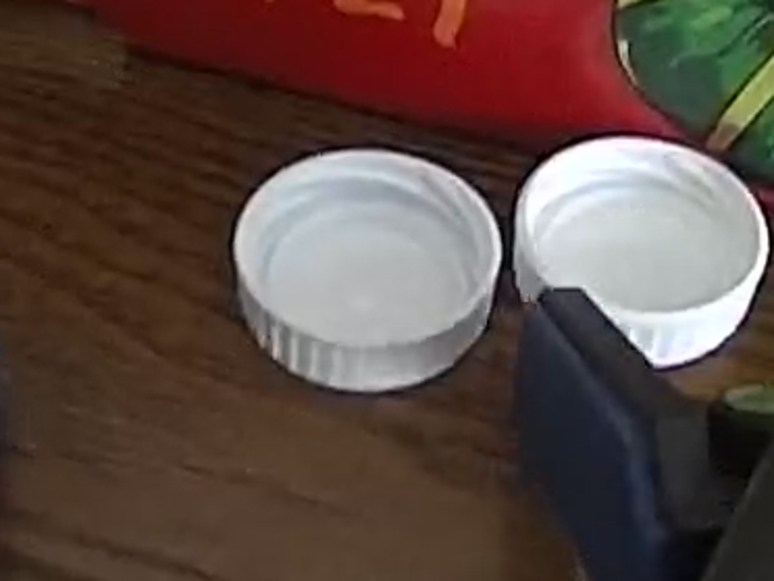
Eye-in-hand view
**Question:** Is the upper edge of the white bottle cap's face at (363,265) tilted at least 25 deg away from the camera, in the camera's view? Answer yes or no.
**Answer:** Yes

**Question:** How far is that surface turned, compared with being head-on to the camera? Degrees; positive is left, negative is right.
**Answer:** 3

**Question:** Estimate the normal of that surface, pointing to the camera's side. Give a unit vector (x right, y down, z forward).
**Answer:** [-0.03, -0.61, -0.79]

